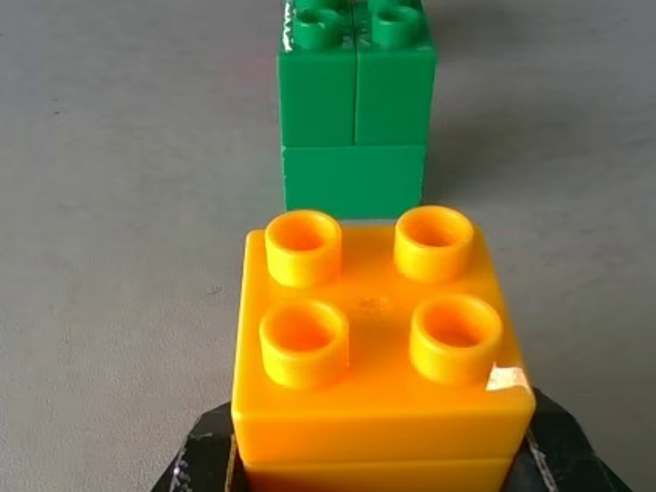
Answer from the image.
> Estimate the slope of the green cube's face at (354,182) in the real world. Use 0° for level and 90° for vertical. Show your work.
Normal (right, down, forward): [0.03, 0.54, -0.84]
Up: [-0.01, -0.79, -0.61]
Result: 85 degrees.
